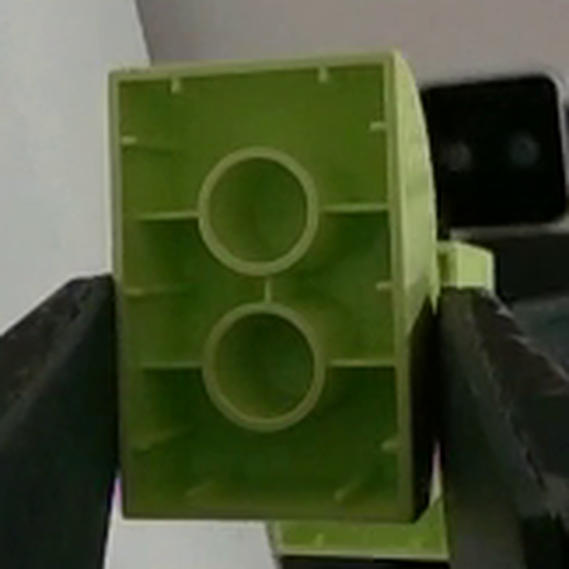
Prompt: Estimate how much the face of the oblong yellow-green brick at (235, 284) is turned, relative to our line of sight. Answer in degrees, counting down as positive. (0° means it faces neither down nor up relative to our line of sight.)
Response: -3

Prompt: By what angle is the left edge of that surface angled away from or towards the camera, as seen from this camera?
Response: away by 13 deg

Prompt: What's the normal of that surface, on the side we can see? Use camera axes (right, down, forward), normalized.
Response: [-0.19, -0.06, -0.98]

